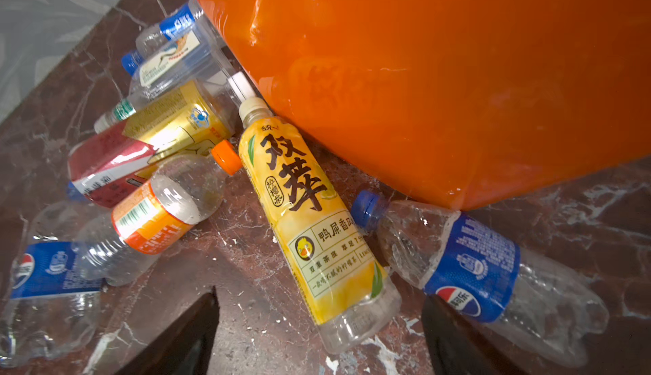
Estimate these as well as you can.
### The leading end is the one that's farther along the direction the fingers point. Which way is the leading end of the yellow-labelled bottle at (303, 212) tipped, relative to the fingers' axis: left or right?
Left.

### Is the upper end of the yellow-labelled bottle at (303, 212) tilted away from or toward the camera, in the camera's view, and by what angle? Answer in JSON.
{"direction": "away", "degrees": 20}

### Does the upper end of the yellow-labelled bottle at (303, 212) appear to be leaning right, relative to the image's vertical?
No.

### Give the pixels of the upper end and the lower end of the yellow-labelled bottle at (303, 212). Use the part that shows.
(248, 98) and (365, 339)

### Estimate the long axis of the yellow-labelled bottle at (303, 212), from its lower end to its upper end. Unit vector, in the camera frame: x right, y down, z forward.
[-0.48, -0.82, 0.30]

